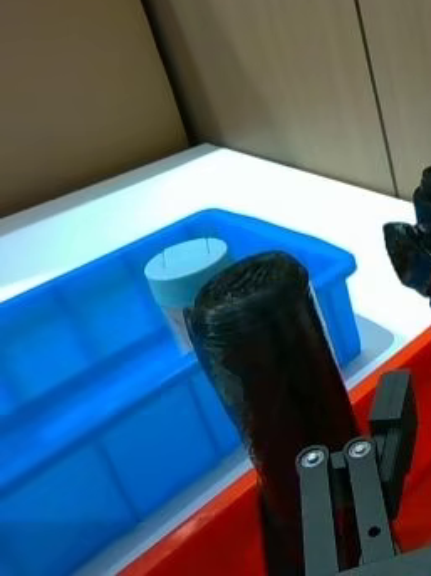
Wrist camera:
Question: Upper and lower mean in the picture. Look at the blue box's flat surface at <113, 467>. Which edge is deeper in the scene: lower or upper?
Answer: Lower.

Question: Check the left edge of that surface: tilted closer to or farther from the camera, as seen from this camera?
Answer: Closer.

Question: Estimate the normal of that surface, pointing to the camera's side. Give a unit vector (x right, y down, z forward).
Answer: [0.54, 0.32, -0.78]

